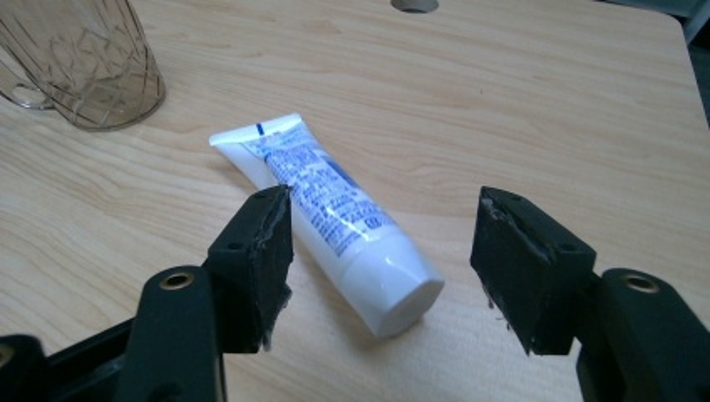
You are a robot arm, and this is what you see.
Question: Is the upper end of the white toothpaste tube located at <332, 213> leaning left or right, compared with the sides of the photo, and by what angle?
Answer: Left by 39 deg.

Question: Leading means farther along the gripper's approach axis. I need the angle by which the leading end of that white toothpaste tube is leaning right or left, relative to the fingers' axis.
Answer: Left by 36 deg.

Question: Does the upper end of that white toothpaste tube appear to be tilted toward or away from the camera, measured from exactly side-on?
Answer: Away from the camera.

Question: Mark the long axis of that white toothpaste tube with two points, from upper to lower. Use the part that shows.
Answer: <246, 107> and <418, 318>

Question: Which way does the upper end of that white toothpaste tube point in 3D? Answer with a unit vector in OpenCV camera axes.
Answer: (-0.54, -0.60, 0.59)

